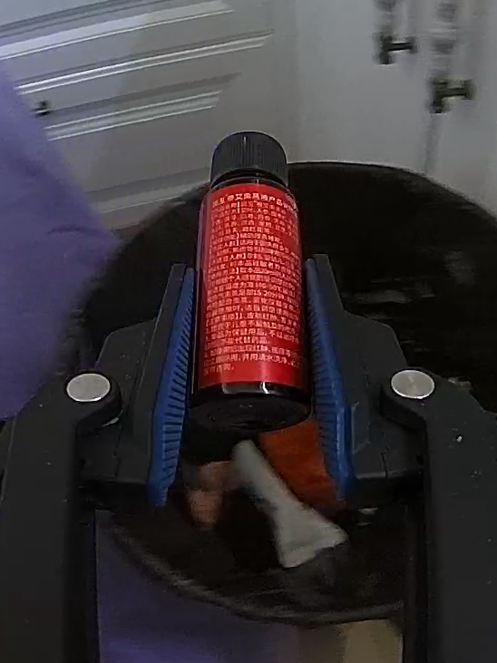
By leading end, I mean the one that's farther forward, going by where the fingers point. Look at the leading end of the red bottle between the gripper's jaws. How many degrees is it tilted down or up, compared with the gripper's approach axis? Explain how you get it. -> Ends: upper <248, 132>; lower <253, 434>
Axis, lower to upper (right, down, forward): x=-0.01, y=-0.89, z=0.45
Fingers: x=0.00, y=-0.56, z=0.83
Result: 29 degrees up
